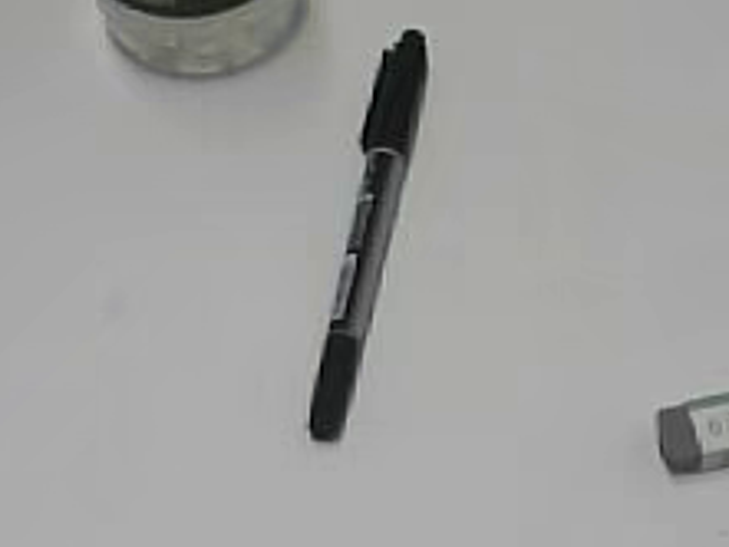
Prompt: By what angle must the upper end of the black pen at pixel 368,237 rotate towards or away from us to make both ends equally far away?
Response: turn it 39° towards us

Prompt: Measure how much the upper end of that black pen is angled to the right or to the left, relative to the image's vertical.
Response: 12° to the right

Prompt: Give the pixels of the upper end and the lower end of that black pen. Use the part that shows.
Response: 413,30 and 324,441

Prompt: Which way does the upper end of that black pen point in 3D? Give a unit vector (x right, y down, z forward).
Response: x=0.17, y=-0.78, z=0.60

